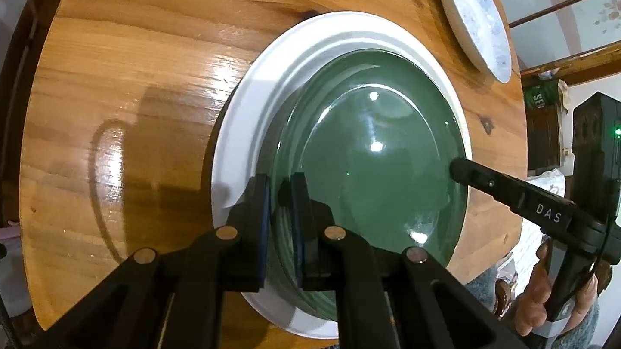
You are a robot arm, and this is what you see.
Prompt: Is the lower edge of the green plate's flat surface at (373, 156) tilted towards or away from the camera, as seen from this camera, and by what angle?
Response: Away from the camera by 2°

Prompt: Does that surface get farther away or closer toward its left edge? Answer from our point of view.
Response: Closer

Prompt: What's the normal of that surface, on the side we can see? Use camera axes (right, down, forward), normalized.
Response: x=0.50, y=0.09, z=-0.86

